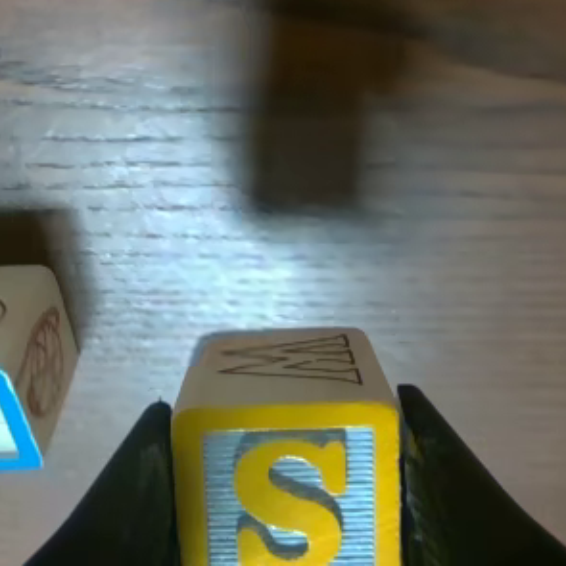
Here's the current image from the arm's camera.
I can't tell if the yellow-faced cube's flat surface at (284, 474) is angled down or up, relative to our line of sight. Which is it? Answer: down
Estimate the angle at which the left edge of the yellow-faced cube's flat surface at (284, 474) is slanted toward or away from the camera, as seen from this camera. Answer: 3 degrees toward the camera
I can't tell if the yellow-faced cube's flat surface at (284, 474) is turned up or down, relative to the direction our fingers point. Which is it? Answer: up
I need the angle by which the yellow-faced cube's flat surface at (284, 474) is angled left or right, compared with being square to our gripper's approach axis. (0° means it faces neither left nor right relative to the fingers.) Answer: 1 degree right
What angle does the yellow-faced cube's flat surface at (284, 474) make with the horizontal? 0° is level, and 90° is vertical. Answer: 25 degrees
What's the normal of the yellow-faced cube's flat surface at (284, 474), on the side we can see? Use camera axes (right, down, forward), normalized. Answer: [0.04, 0.24, -0.97]
